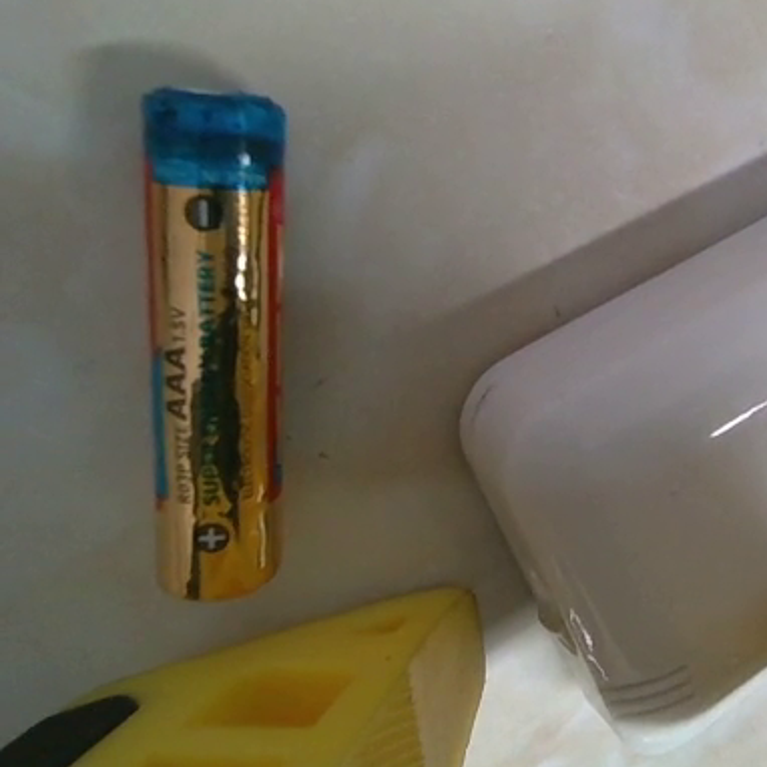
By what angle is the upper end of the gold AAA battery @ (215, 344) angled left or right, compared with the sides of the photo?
0 deg
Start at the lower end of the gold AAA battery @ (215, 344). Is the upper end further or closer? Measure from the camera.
closer
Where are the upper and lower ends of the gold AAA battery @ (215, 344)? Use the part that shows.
(216, 90) and (217, 600)
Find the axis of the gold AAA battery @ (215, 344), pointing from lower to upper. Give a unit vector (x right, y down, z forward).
[0.04, -0.94, -0.33]
